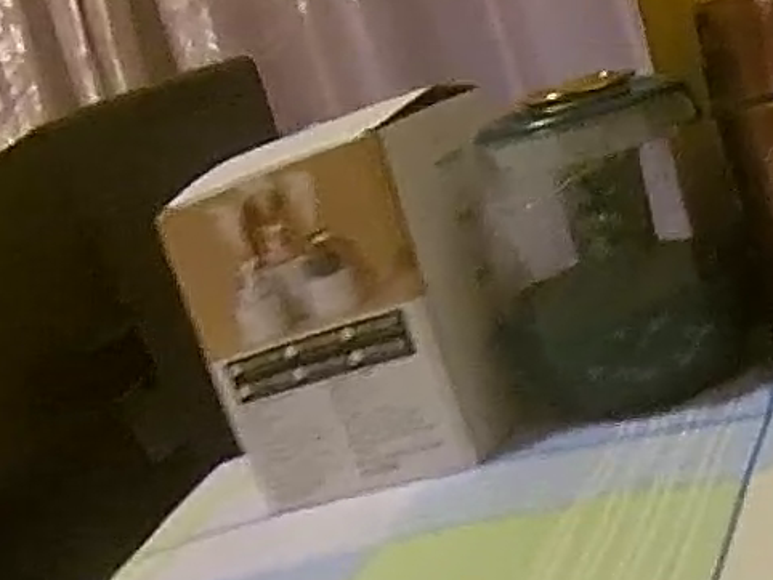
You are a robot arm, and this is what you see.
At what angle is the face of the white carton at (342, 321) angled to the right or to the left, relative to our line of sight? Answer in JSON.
{"direction": "left", "degrees": 28}
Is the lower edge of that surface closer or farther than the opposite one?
Farther.
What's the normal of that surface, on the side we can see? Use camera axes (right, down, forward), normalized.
[-0.41, 0.29, -0.86]
